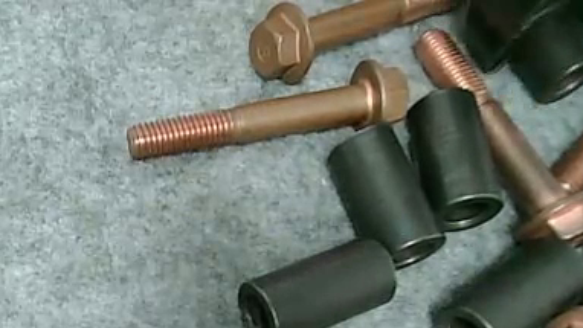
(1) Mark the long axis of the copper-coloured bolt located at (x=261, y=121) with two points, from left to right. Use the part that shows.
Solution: (x=128, y=146) and (x=407, y=92)
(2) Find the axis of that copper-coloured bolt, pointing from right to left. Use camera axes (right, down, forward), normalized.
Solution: [-0.93, 0.15, -0.33]
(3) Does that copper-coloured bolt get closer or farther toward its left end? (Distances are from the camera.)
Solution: closer
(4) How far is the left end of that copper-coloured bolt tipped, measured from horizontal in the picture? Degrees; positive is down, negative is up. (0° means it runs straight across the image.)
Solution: 11
